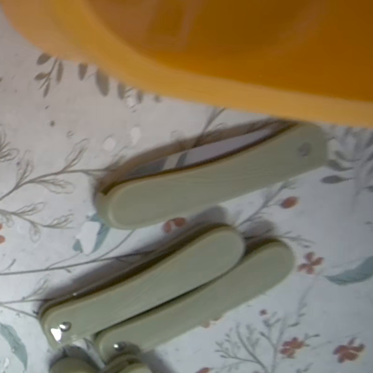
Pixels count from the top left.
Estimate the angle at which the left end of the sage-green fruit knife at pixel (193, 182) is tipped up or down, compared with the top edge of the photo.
down by 20 deg

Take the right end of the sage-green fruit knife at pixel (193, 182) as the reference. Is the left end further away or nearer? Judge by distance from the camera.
nearer

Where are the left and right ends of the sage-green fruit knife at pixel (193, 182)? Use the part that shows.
(99, 215) and (326, 135)

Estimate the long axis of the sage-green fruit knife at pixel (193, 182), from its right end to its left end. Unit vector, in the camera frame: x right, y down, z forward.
[-0.77, 0.34, -0.54]

